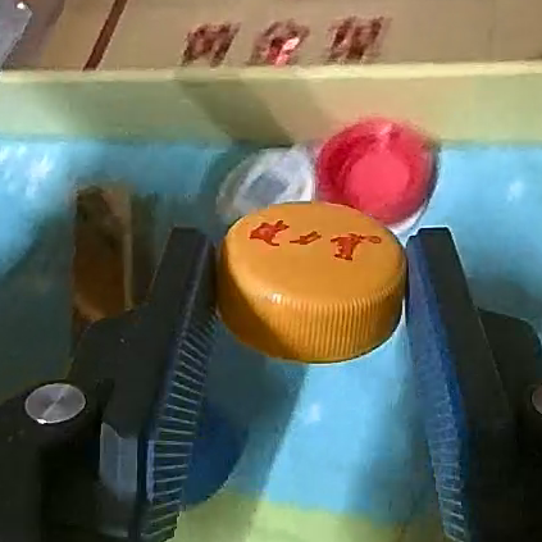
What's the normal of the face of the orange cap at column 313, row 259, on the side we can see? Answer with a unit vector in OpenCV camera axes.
x=0.05, y=-0.71, z=-0.70

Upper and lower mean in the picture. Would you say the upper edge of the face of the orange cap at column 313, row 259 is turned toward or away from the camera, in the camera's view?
Away.

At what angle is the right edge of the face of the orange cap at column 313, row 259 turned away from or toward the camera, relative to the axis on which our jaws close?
Away by 4 degrees.

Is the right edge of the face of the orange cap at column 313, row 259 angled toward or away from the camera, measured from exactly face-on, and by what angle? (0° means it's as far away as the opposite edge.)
Away by 7 degrees.

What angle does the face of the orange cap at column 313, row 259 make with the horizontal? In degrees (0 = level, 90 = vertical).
23 degrees.

